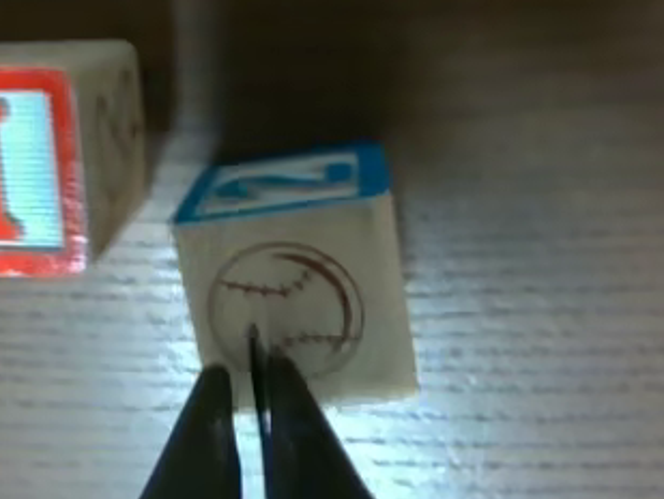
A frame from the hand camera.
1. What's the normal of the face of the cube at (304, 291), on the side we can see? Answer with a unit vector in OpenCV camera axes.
[0.07, 0.31, -0.95]
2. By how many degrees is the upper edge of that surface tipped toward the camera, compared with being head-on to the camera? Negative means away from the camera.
21
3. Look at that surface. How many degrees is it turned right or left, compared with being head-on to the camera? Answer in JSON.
{"direction": "right", "degrees": 2}
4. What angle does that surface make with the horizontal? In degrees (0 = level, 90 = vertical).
6 degrees
